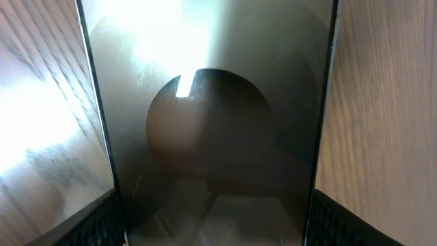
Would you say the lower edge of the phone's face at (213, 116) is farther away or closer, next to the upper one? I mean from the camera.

farther away

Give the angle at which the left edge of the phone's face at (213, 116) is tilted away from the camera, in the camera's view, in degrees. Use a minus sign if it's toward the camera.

5

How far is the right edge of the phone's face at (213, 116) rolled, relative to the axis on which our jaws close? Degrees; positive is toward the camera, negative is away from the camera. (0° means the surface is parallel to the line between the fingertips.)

3

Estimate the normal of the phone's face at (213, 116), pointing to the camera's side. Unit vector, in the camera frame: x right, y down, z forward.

[-0.06, 0.31, -0.95]

